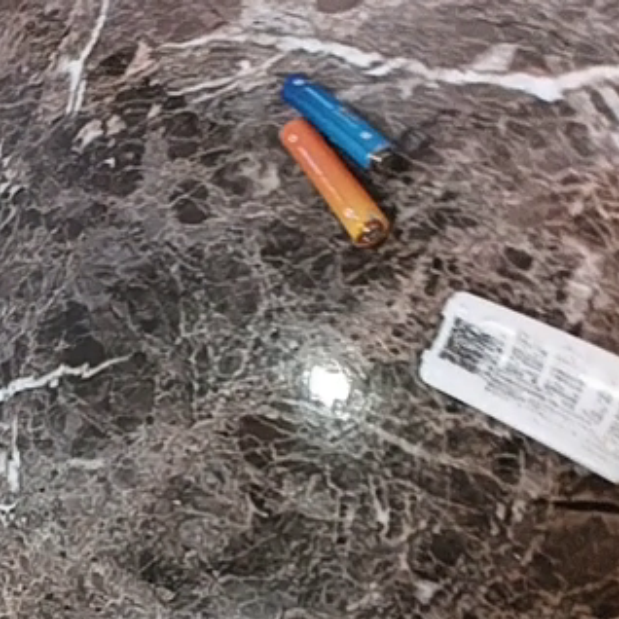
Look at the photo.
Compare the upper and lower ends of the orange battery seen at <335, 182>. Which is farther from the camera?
the upper end
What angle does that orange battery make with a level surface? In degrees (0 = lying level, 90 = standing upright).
1°
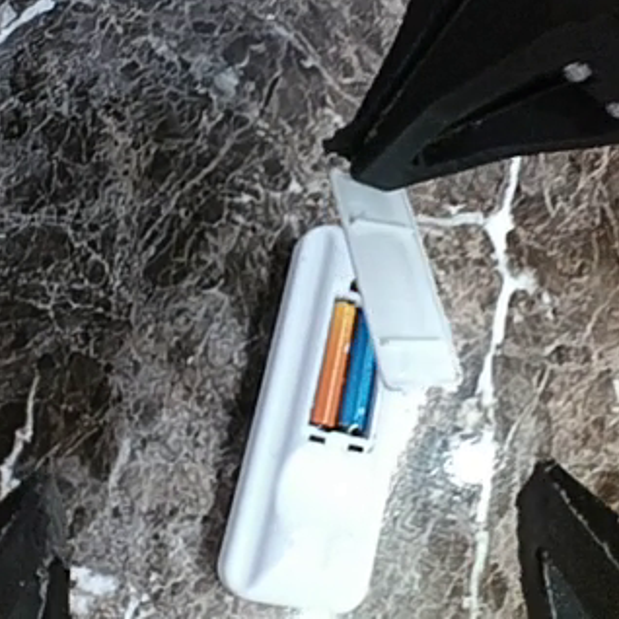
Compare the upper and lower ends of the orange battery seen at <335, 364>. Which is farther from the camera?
the upper end
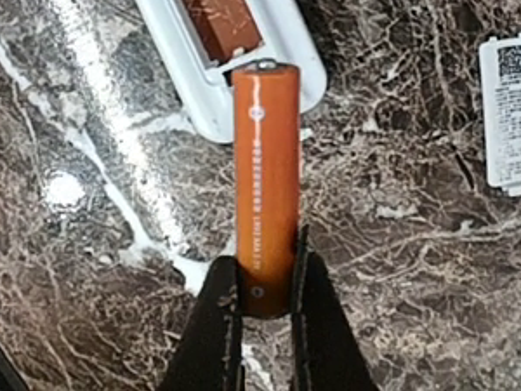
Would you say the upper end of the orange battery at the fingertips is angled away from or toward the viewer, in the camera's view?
toward
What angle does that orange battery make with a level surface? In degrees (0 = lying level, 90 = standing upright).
5°
